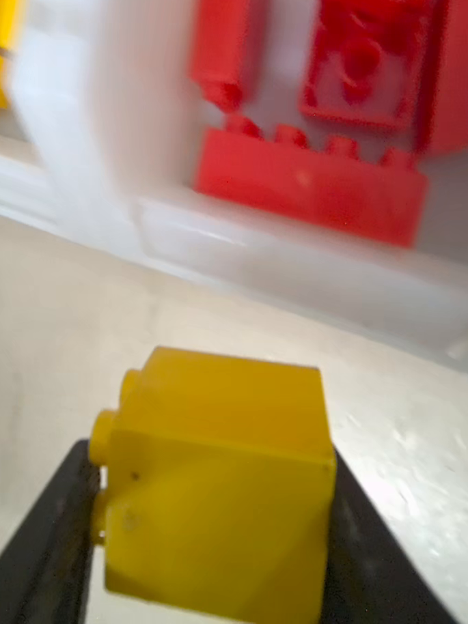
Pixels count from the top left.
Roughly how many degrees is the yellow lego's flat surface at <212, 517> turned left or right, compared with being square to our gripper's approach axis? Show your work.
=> Normal (right, down, forward): x=-0.09, y=0.28, z=-0.96
Fingers: x=-0.05, y=-0.62, z=0.79
Result: 9° left
